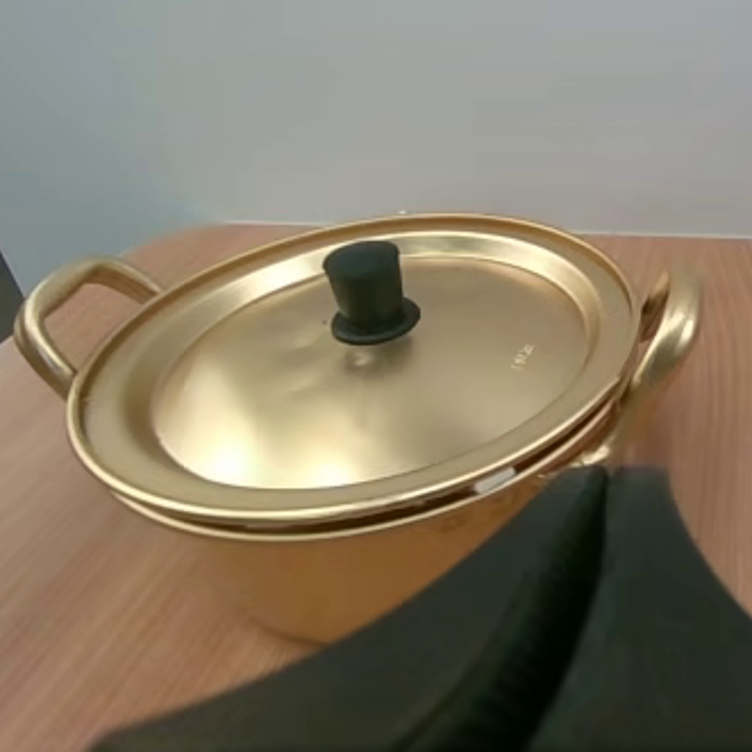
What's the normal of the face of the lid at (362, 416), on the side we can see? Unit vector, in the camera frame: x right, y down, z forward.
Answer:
x=-0.20, y=-0.77, z=-0.60
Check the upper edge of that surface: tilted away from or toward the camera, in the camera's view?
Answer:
Away from the camera
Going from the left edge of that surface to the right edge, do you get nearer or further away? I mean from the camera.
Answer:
Nearer
